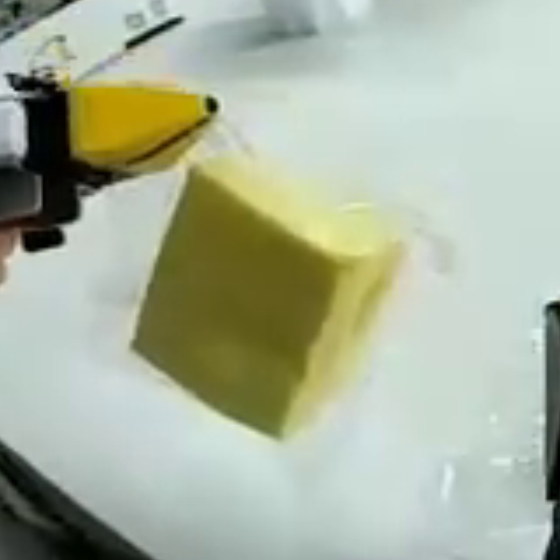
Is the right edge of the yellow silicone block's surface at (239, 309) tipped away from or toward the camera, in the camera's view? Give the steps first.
Normal (right, down, forward): [-0.51, 0.17, -0.84]
Result: toward
